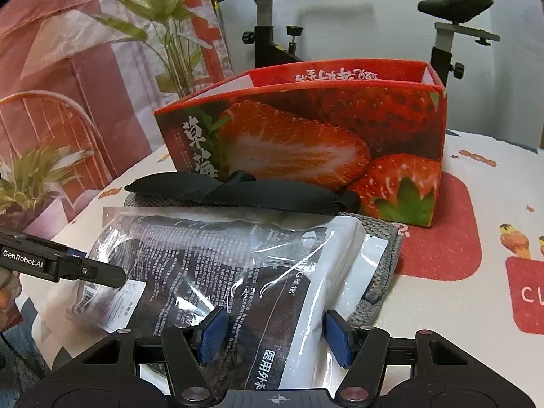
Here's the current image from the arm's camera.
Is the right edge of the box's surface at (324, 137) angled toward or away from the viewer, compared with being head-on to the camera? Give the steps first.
Normal (right, down, forward): [-0.46, 0.57, -0.68]
Result: Toward.
